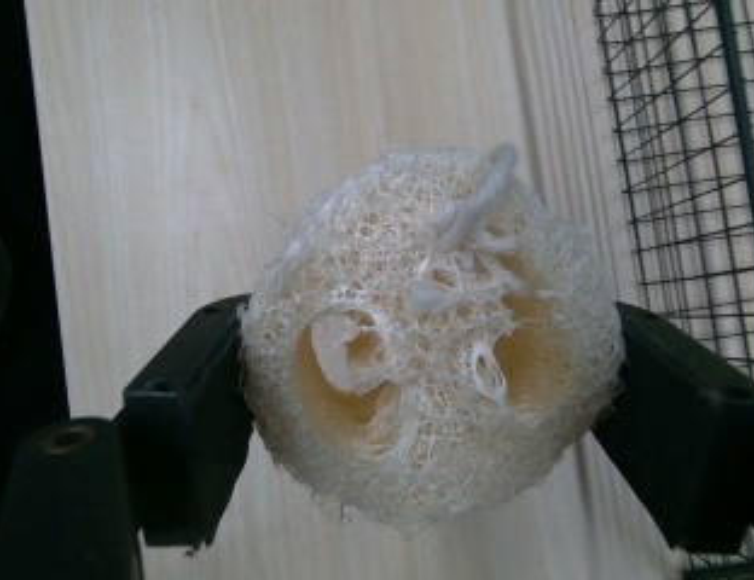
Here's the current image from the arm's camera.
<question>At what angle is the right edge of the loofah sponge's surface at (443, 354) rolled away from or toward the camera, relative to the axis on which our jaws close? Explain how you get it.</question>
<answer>Normal (right, down, forward): (0.05, 0.17, -0.98)
Line between the fingertips: (1.00, 0.01, 0.02)
Result: Away from the camera by 2 deg</answer>
